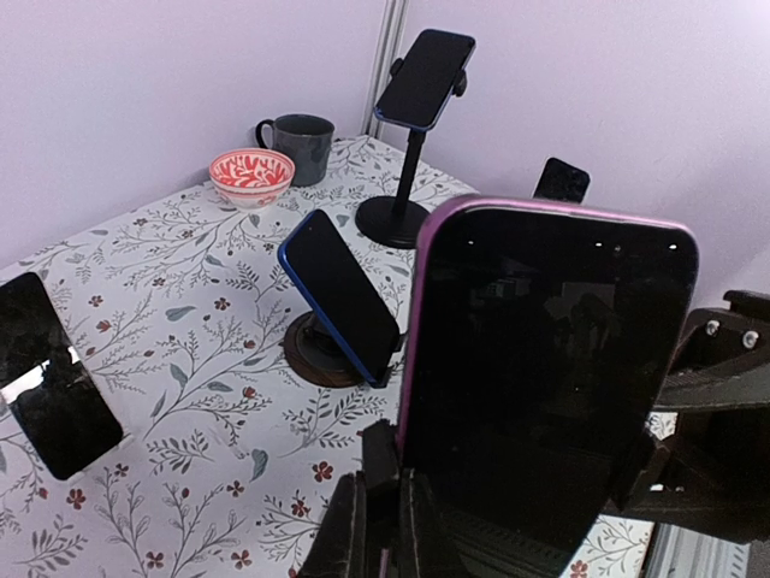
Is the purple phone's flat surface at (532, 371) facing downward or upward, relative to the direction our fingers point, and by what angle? 6° up
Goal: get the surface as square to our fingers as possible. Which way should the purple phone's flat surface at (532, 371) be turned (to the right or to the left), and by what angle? turn it 4° left
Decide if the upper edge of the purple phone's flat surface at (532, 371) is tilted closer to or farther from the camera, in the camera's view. closer
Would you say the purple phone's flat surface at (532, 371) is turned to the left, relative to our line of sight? nope
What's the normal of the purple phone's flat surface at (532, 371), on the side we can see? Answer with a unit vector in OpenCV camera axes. [0.08, 0.34, -0.94]
